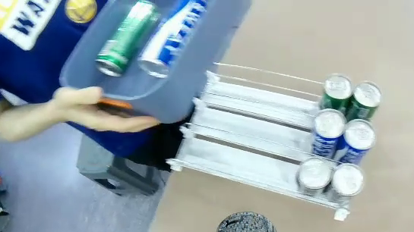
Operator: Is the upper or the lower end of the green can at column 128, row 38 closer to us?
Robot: lower
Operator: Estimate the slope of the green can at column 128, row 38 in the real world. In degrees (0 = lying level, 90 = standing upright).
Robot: 1°
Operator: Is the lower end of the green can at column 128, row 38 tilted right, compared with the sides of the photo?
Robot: no
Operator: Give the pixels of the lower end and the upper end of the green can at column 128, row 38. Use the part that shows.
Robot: column 106, row 74 and column 153, row 3
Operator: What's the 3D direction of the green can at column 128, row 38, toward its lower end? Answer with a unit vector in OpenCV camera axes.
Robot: [-0.40, 0.87, -0.28]
